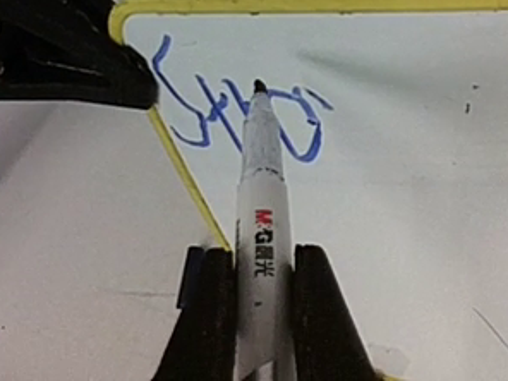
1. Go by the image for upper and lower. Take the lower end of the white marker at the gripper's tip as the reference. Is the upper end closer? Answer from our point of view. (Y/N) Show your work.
Ends: upper (263, 81); lower (263, 380)
Axis, lower to upper (right, down, forward): [0.01, -0.70, 0.71]
Result: N
